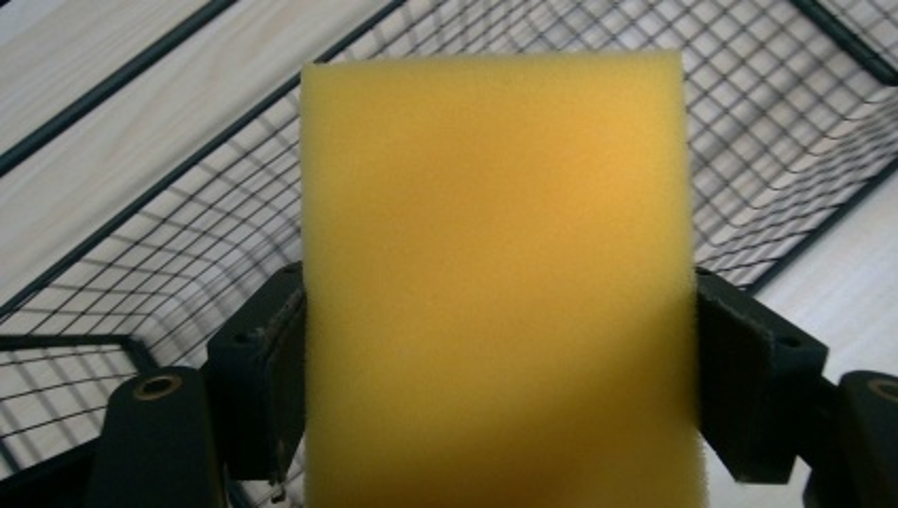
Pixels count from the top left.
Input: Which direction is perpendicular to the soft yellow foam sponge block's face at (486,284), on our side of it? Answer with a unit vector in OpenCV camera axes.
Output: [-0.03, -0.01, -1.00]
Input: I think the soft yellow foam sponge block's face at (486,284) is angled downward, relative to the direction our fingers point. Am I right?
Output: no
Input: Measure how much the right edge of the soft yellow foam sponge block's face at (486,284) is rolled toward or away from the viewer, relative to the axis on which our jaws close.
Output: toward by 2°
